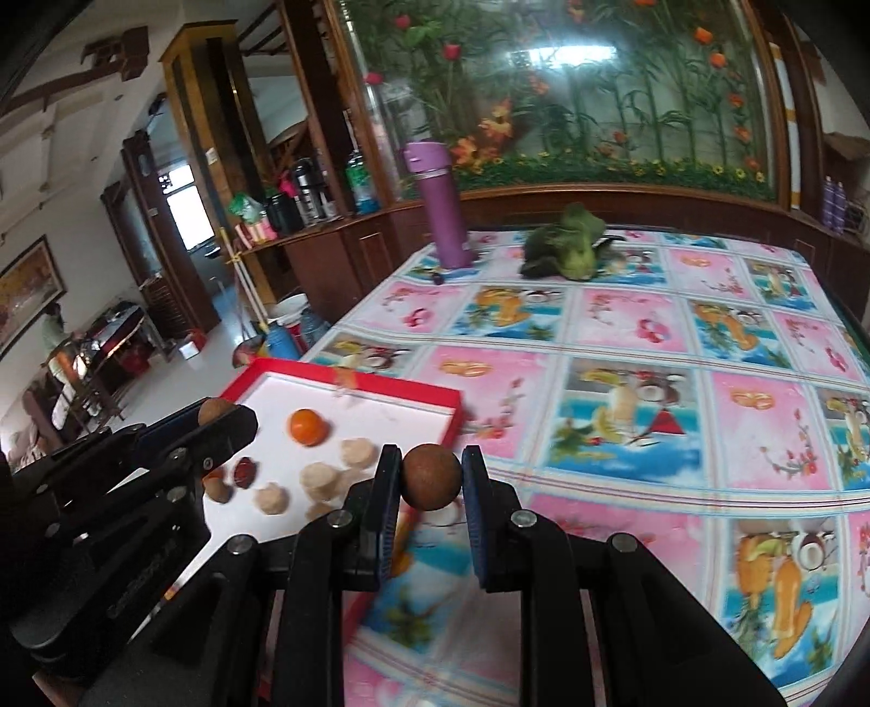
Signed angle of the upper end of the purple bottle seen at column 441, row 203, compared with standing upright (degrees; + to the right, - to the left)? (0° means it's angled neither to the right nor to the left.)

-1

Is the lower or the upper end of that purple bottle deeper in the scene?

Lower.

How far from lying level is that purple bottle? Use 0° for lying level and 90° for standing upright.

89 deg.

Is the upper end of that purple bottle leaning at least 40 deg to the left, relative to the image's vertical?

No.

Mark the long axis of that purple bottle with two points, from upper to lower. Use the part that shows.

column 423, row 139 and column 458, row 268

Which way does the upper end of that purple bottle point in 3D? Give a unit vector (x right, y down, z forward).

(-0.25, -0.79, -0.55)

